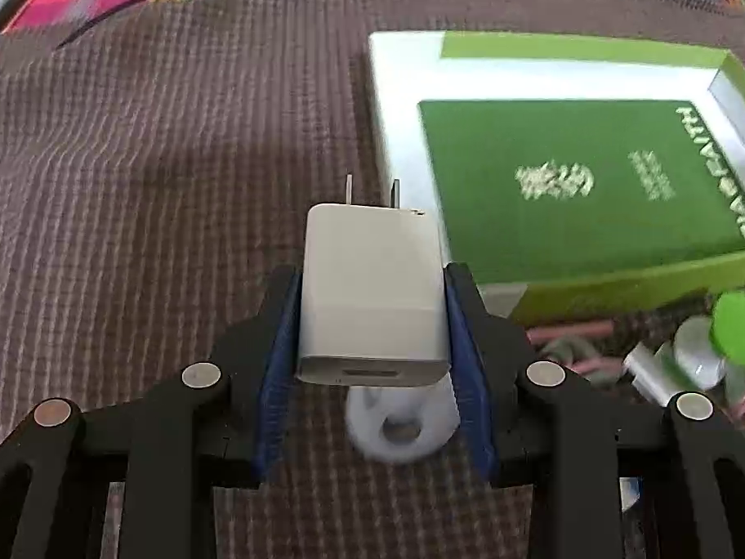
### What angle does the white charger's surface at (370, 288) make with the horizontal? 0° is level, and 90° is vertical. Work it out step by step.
Normal (right, down, forward): [0.09, -0.40, -0.91]
Up: [0.06, -0.47, -0.88]
Result: 5 deg.

